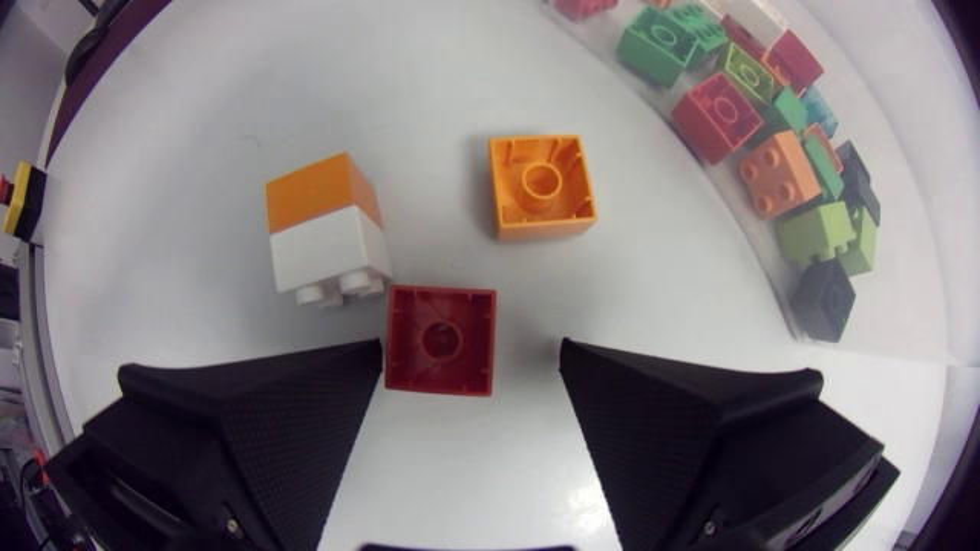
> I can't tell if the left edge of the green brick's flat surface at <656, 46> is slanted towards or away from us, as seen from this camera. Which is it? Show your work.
Normal (right, down, forward): (-0.82, 0.58, -0.03)
Result: away
